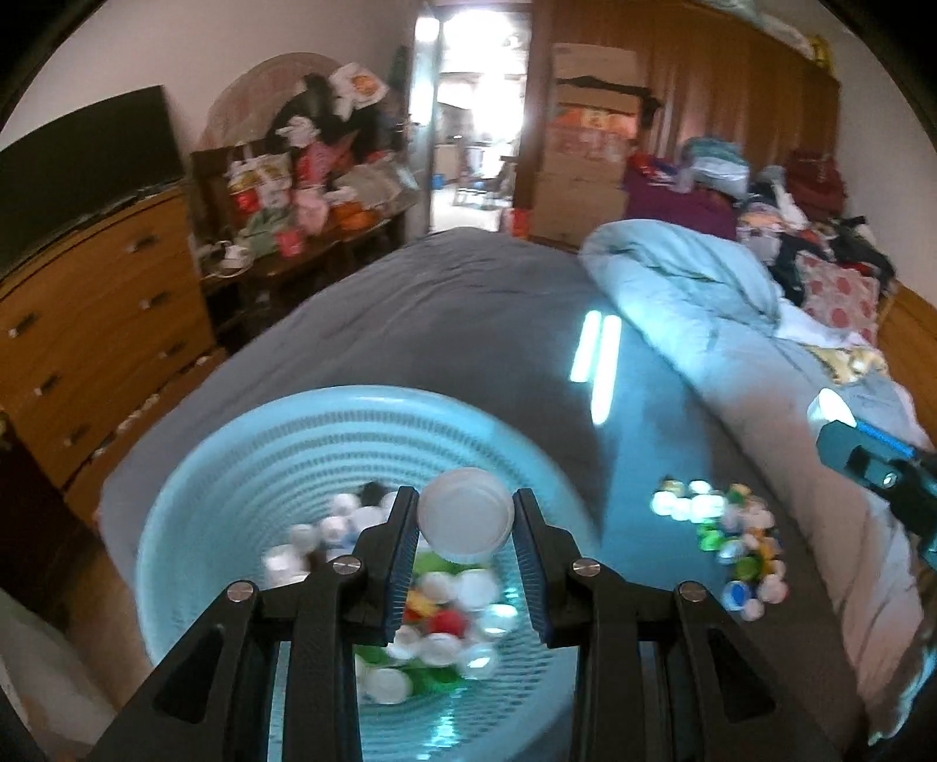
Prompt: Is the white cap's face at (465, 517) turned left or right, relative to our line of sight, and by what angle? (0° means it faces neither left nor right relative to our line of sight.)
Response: 2 deg left.

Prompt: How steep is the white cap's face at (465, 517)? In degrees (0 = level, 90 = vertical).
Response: 23 deg.

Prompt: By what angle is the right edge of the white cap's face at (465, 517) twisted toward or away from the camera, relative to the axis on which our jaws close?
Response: 3 deg toward.

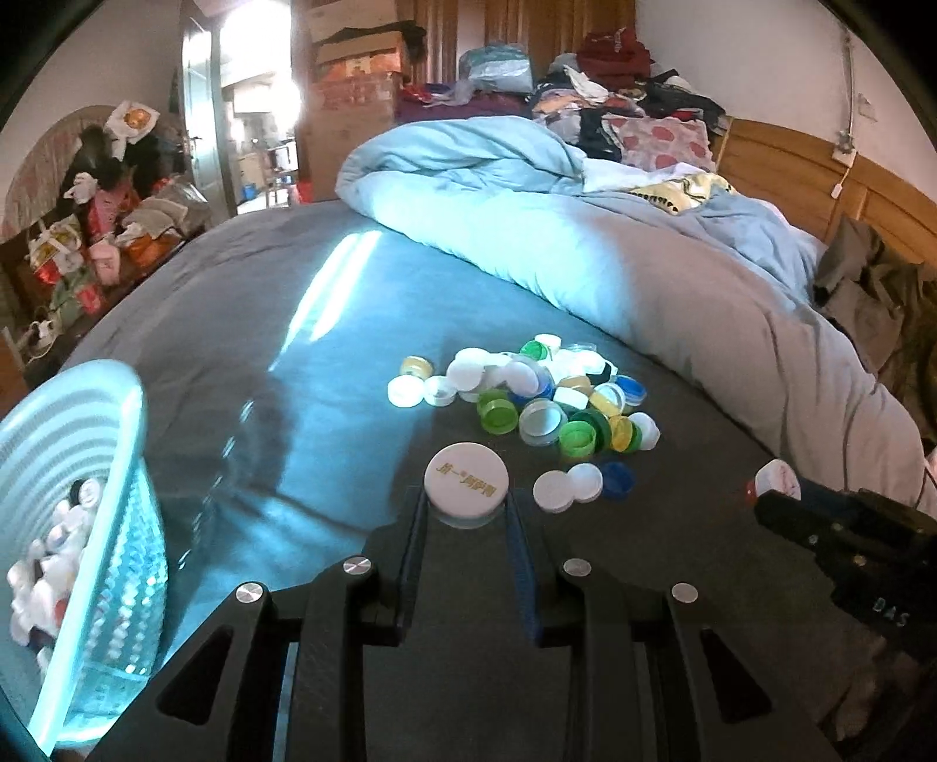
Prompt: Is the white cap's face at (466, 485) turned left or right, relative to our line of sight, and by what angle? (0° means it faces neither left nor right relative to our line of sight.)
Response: 0 deg.

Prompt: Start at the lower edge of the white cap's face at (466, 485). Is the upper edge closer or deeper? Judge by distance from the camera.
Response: Deeper.

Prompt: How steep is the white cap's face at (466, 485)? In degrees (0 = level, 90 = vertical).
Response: 10 deg.

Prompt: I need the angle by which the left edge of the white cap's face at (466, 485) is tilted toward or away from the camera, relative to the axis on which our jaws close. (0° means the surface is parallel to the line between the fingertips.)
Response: 1 deg away.

